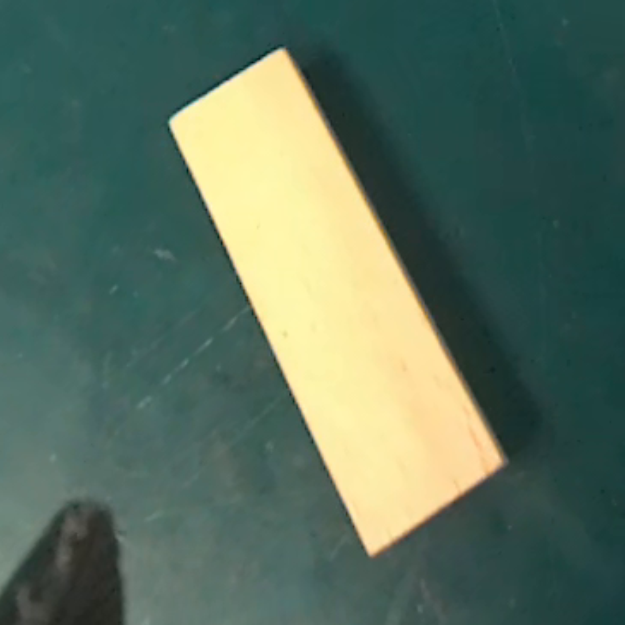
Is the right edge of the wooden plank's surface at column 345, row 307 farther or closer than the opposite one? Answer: closer
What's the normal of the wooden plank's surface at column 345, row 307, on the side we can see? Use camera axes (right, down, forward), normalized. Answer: (-0.19, -0.12, -0.97)
